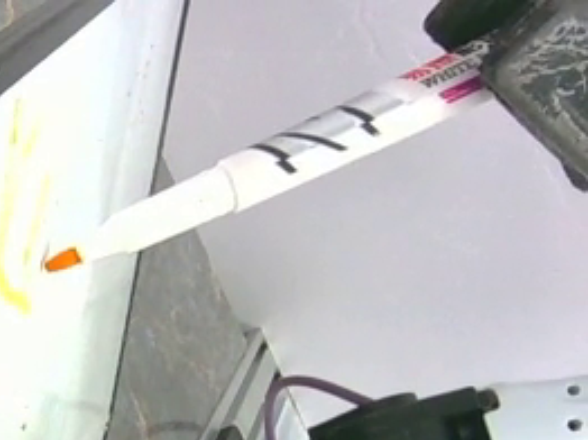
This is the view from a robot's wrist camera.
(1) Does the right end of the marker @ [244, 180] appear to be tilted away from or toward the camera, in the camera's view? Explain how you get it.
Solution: Ends: right [494, 68]; left [46, 269]
Axis, left to right (right, down, forward): [0.91, -0.35, 0.22]
Result: Away
